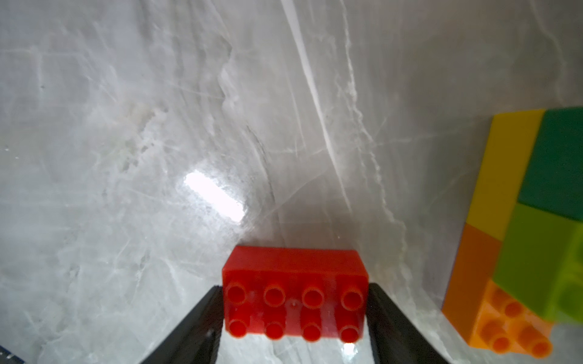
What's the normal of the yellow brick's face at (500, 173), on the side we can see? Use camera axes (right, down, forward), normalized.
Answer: [-1.00, -0.09, 0.00]
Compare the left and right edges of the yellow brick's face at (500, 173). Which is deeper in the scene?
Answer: the left edge
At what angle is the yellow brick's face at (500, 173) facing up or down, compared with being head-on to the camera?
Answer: up by 8°
